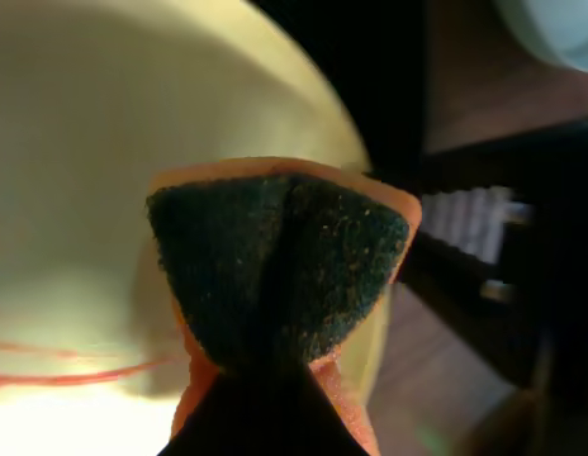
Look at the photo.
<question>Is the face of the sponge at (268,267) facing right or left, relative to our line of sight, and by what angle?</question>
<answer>right by 2°</answer>
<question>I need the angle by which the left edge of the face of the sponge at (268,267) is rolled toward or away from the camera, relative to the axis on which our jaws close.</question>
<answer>toward the camera by 1°</answer>
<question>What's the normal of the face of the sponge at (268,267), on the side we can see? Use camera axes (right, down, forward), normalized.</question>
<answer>x=0.09, y=0.01, z=-1.00</answer>
